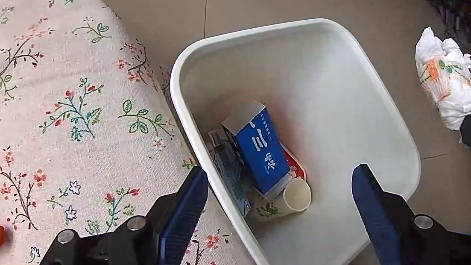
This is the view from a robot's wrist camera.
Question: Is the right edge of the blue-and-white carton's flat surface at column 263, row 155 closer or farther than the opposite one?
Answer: Farther.

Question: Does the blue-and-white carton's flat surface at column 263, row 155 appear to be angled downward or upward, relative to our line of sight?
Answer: Down.

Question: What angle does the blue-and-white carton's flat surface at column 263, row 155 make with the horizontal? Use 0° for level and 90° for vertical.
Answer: 27 deg.

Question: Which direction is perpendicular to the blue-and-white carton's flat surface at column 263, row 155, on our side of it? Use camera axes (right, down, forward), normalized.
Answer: [0.45, 0.15, -0.88]

